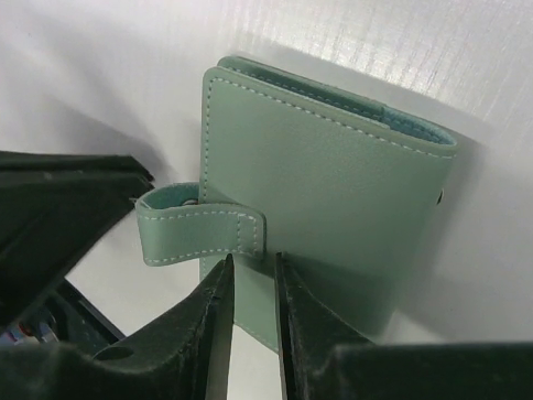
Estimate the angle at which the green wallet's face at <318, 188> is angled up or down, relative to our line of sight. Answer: Down by 27°
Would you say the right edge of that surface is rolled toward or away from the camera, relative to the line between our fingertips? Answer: Toward
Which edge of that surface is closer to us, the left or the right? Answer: Right
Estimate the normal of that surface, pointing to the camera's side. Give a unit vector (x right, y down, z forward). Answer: [-0.52, 0.42, -0.74]
